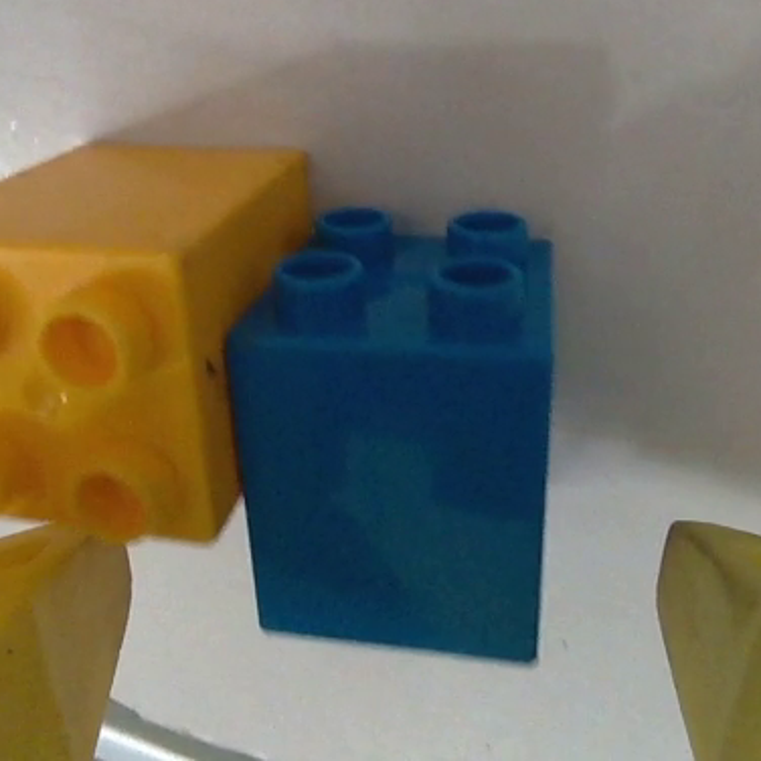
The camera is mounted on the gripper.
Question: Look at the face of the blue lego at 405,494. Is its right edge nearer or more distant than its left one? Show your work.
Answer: Normal (right, down, forward): x=-0.16, y=0.49, z=-0.86
Result: Nearer.

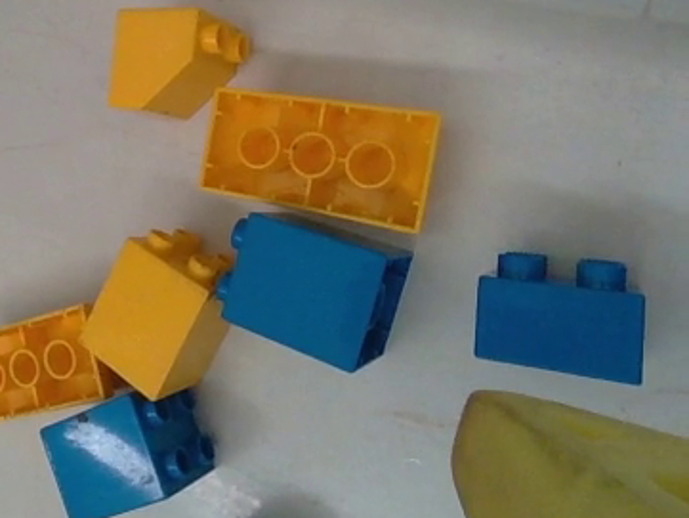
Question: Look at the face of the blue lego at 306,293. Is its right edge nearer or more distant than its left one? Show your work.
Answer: Normal (right, down, forward): x=-0.29, y=0.04, z=-0.96
Result: Nearer.

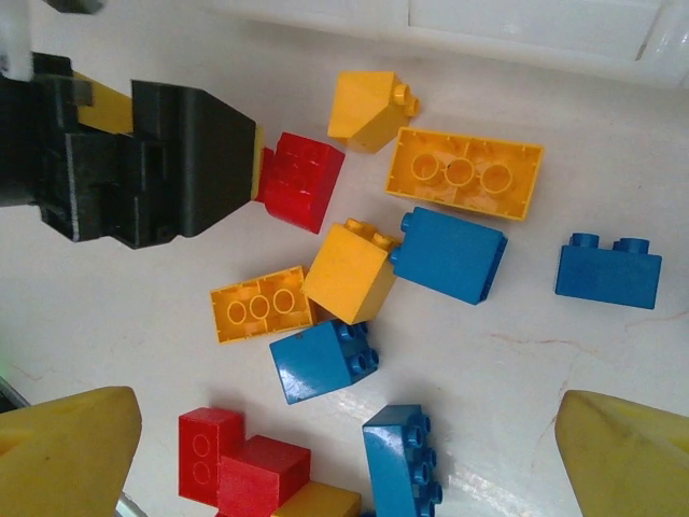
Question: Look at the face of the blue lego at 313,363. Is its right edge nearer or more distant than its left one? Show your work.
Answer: Normal (right, down, forward): x=-0.43, y=-0.03, z=-0.90
Result: Nearer.

